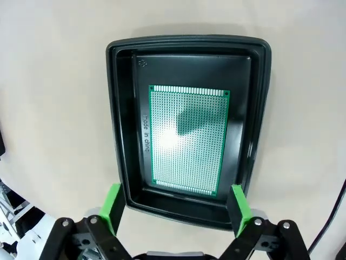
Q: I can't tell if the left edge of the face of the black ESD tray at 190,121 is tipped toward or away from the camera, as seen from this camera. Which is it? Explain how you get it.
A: Normal (right, down, forward): (-0.30, 0.35, -0.89)
Result: Away
